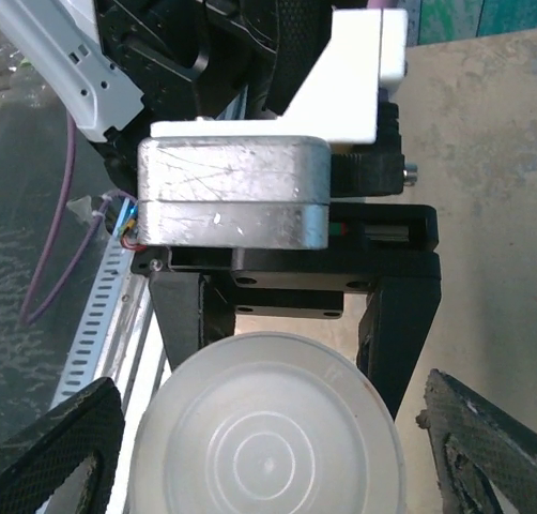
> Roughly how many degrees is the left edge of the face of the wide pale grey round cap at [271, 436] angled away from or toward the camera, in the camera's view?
6° away from the camera
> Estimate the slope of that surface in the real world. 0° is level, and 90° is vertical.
14°
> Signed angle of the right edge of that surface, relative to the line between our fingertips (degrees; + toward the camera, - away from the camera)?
5
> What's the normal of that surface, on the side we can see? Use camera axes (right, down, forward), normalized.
x=-0.11, y=-0.32, z=-0.94
